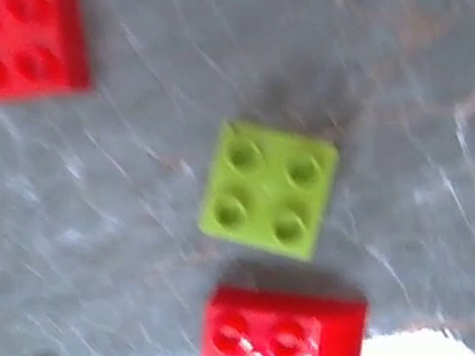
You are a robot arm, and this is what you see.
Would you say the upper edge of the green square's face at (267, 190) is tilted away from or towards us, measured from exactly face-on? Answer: Towards.
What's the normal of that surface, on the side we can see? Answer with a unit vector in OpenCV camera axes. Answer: x=-0.14, y=0.12, z=-0.98
